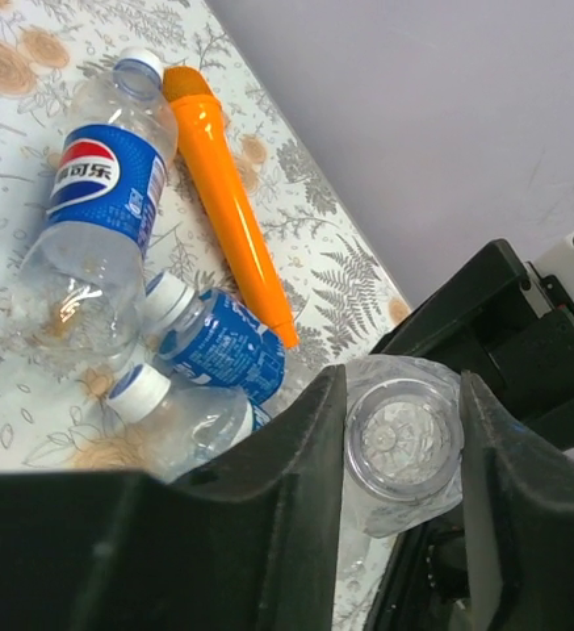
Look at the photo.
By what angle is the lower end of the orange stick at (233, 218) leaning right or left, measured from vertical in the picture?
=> 21° right
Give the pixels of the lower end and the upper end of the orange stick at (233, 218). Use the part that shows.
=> (285, 349) and (174, 66)
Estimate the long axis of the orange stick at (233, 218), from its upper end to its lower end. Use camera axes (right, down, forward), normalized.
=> x=0.36, y=0.93, z=0.03
